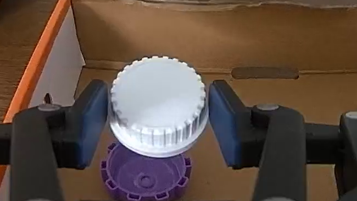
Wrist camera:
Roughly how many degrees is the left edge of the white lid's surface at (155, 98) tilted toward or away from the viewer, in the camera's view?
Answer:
6° away.
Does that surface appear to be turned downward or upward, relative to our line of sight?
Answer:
Up.
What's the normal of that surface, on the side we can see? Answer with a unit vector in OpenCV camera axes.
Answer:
[-0.04, -0.64, -0.76]
